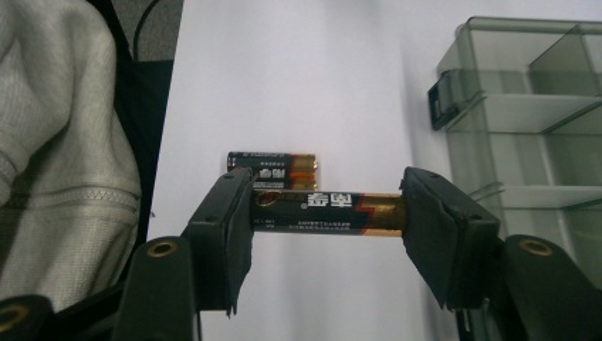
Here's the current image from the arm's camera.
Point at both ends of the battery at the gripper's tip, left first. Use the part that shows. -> x=250, y=211 and x=405, y=215
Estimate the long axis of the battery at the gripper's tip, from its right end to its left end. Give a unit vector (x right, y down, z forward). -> [-1.00, -0.02, 0.05]
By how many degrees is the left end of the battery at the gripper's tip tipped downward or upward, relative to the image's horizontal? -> 2 deg upward
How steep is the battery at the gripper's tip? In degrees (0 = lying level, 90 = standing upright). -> 4 deg
